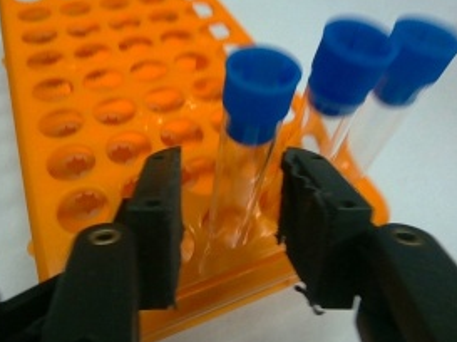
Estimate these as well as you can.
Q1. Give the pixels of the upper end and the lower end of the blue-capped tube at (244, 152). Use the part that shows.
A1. (267, 48) and (222, 253)

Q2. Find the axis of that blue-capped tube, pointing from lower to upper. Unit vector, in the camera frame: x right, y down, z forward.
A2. (0.11, -0.62, -0.78)

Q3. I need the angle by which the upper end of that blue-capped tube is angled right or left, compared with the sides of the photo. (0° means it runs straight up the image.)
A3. right by 12 degrees

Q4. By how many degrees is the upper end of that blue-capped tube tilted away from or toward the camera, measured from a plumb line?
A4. away from the camera by 1 degree

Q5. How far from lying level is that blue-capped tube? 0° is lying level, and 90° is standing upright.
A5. 89 degrees

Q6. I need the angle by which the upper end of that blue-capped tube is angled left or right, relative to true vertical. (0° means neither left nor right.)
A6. left by 1 degree

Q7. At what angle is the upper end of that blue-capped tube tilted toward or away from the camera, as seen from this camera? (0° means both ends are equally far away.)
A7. toward the camera by 53 degrees

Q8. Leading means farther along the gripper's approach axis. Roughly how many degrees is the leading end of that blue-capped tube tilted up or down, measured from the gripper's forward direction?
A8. down by 56 degrees

